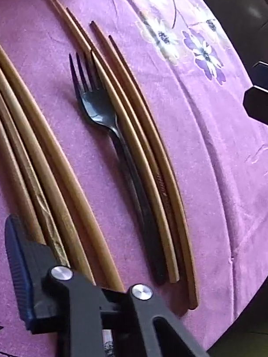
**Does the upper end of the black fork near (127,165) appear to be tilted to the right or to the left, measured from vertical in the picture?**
Left.

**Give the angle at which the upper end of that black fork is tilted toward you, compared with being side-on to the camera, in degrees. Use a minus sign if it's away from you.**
4

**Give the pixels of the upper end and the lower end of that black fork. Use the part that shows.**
(70,54) and (163,283)

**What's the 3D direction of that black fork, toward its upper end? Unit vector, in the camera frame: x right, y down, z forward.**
(-0.39, -0.91, -0.11)

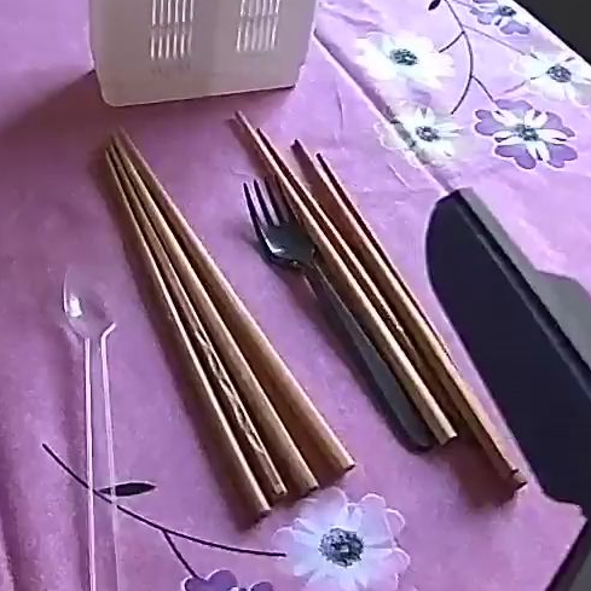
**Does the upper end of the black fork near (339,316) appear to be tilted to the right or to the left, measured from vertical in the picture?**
Left.

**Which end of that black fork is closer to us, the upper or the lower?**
Lower.

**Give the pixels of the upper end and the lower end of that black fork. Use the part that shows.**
(248,181) and (428,449)

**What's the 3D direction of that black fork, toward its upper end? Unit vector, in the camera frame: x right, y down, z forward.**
(-0.48, -0.75, 0.47)

